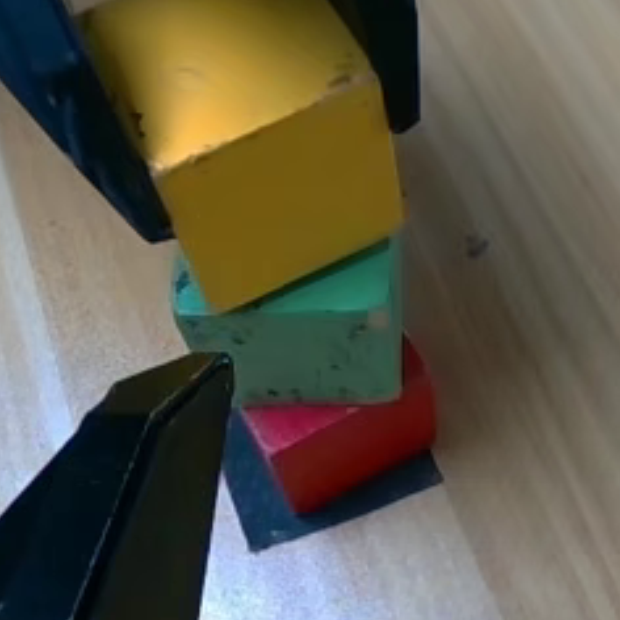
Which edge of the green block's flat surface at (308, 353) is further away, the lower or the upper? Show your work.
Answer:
Normal (right, down, forward): x=-0.01, y=0.82, z=-0.58
Result: The lower edge.
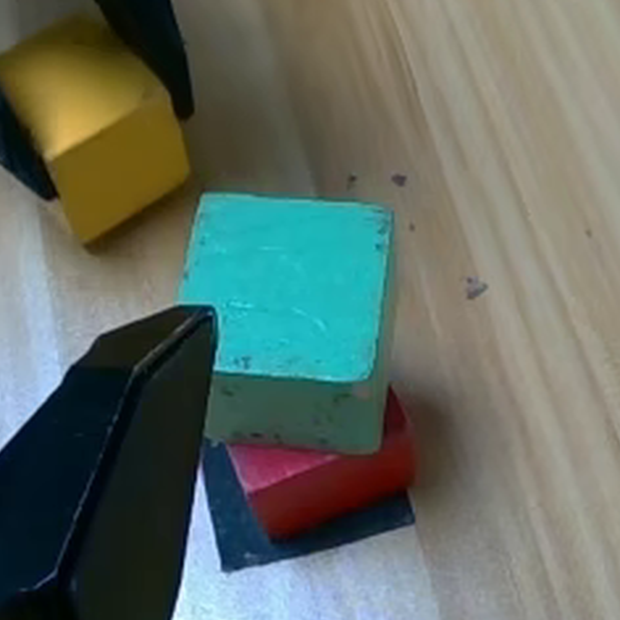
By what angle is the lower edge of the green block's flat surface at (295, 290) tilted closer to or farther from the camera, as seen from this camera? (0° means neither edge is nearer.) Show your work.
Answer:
Normal (right, down, forward): x=-0.08, y=-0.47, z=-0.88
Result: 29° closer to the camera.
